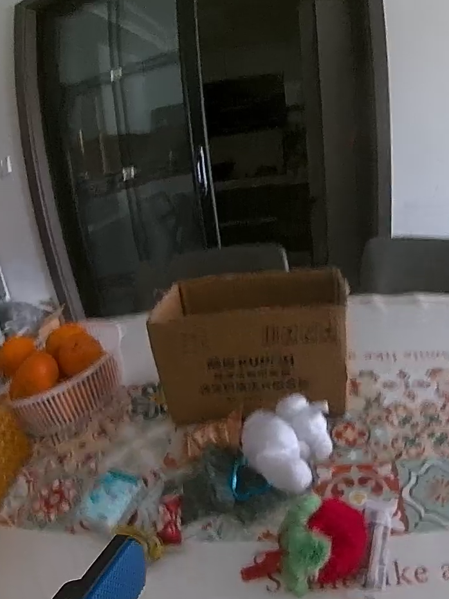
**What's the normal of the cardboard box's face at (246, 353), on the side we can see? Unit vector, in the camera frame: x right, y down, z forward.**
x=-0.18, y=0.37, z=-0.91

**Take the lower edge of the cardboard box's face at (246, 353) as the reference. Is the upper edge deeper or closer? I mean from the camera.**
closer

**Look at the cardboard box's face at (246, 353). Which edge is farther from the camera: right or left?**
left

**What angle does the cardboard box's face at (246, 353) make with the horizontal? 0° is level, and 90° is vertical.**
89 degrees

